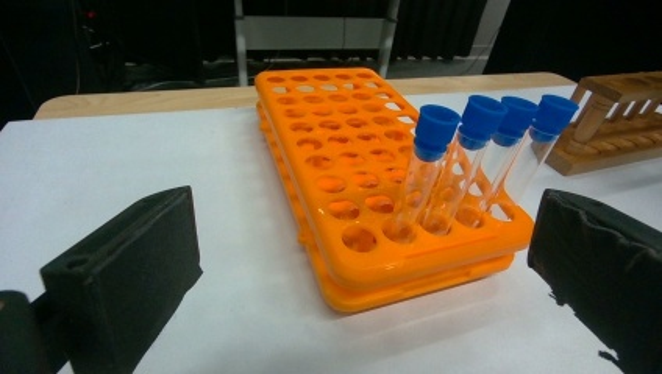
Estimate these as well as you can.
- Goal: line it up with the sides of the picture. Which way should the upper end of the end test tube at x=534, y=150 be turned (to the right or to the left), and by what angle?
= Turn it to the left by 31°.
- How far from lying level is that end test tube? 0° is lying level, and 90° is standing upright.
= 85°.
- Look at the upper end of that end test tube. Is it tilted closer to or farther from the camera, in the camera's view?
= Closer to the camera.
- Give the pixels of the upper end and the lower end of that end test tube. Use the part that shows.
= x=565, y=98 and x=505, y=197
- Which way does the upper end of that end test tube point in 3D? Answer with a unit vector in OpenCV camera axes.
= [0.07, -0.72, -0.69]
